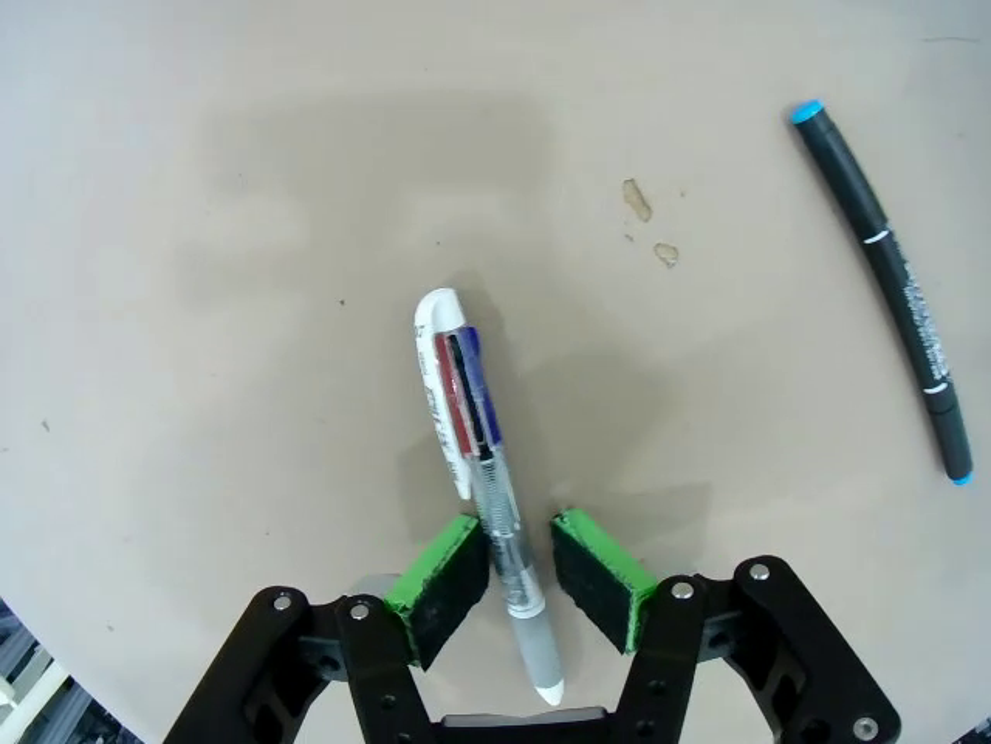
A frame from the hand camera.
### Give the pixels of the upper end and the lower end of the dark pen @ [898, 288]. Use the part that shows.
[800, 106] and [964, 484]

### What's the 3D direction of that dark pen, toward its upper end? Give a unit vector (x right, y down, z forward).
[-0.64, -0.73, -0.24]

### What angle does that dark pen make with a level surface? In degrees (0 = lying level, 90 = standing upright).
1°

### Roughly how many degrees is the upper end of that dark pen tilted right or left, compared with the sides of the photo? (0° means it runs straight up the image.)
23° left

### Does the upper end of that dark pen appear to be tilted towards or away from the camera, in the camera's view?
towards

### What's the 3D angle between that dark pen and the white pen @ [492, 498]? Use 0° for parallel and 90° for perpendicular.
26°

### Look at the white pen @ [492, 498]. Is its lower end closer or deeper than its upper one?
deeper

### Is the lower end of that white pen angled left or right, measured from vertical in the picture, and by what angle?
17° right

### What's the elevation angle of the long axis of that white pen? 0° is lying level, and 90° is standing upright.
1°

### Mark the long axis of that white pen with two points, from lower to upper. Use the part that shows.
[557, 704] and [429, 291]

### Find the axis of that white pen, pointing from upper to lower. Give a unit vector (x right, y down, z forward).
[0.25, 0.91, 0.32]

